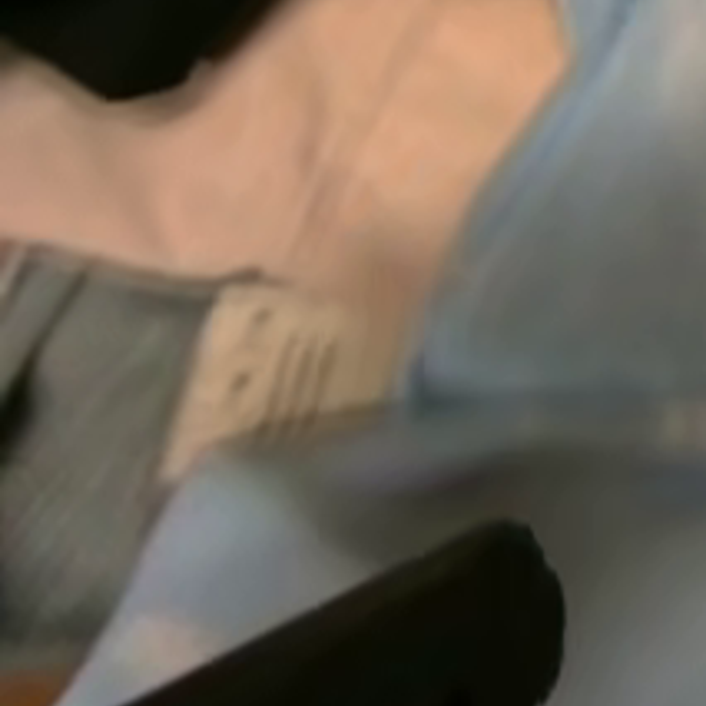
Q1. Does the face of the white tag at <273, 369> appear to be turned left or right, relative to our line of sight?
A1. left

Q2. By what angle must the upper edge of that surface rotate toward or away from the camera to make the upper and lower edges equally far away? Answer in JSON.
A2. {"turn": "away", "degrees": 11}

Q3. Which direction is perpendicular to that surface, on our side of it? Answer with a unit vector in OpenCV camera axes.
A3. [-0.26, 0.16, -0.95]

